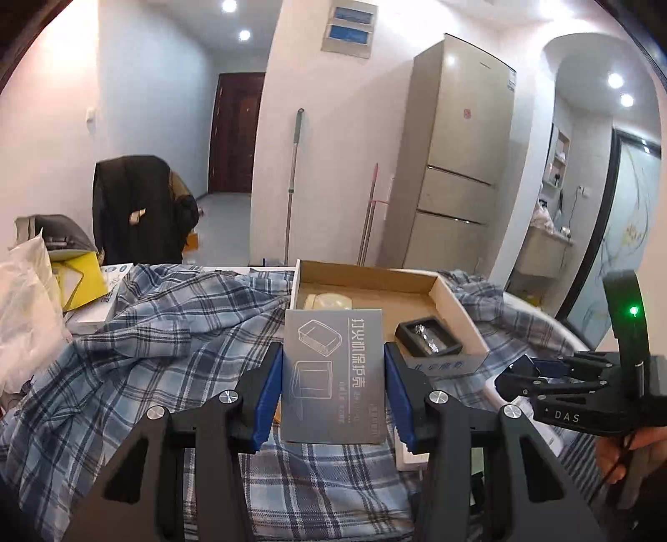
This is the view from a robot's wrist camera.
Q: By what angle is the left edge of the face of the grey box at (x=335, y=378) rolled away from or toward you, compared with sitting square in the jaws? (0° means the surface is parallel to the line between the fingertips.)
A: 3 degrees away
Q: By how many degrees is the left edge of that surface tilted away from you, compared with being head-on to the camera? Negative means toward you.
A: 2
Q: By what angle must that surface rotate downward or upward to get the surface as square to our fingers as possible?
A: Turn it 41 degrees down
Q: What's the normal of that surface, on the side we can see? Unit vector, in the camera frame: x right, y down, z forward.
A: x=-0.04, y=-0.47, z=-0.88
